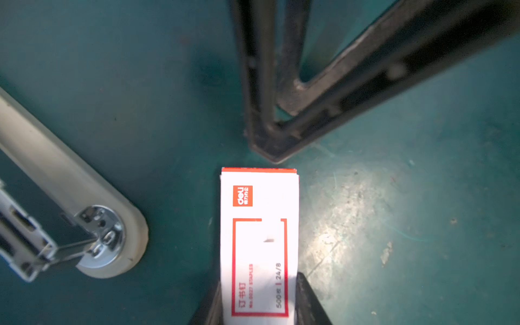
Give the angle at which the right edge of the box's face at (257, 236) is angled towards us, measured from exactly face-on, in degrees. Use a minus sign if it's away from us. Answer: 0
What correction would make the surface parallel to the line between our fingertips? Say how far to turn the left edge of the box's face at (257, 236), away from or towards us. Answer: 0°
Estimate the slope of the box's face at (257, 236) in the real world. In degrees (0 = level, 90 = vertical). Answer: 2°
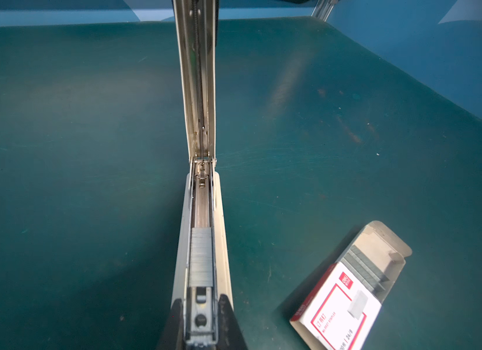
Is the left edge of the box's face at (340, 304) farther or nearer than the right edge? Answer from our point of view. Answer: Nearer
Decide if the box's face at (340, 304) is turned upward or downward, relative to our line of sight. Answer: Up
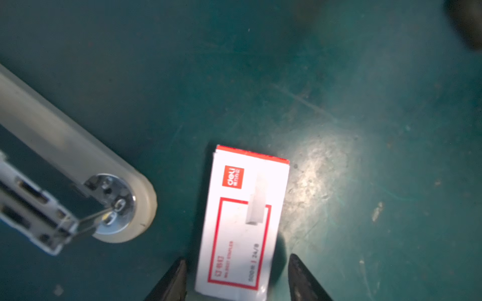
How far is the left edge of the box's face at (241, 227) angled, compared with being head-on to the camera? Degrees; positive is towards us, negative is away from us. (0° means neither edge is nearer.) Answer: 5
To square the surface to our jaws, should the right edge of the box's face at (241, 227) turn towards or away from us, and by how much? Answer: Turn it towards us by 3°
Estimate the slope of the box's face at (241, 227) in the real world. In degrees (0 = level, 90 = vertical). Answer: 2°
